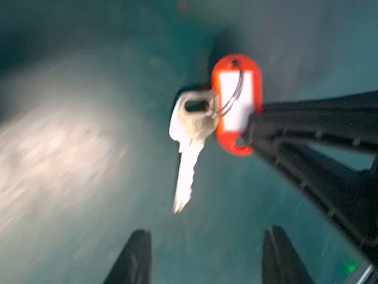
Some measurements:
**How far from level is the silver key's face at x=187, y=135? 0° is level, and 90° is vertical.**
10°

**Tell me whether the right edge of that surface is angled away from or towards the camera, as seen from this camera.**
away

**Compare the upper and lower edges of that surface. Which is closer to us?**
upper

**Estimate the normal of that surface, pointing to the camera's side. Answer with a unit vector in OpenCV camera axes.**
x=0.51, y=0.46, z=-0.73

